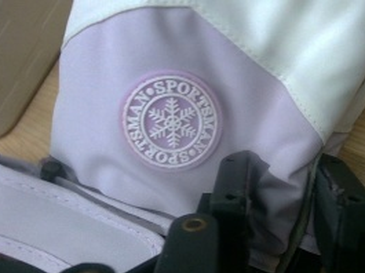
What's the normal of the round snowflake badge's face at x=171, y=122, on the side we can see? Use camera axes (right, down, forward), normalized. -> x=-0.25, y=0.12, z=-0.96
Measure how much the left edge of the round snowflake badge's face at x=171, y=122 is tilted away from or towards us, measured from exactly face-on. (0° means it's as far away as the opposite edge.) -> 16° away
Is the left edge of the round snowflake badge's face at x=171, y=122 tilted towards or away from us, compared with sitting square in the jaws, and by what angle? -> 2° away
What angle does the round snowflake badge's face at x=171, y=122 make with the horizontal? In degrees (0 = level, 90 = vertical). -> 38°
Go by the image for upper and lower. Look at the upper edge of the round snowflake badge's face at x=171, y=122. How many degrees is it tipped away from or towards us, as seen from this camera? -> 5° towards
